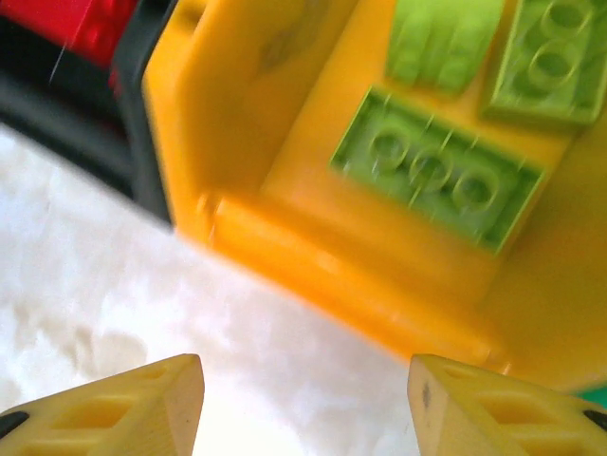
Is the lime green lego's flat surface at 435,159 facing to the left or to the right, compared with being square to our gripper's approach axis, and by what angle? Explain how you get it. Normal (right, down, forward): [-0.22, 0.07, -0.97]
Fingers: [0.00, -0.43, 0.91]
Result: 14 degrees to the left.
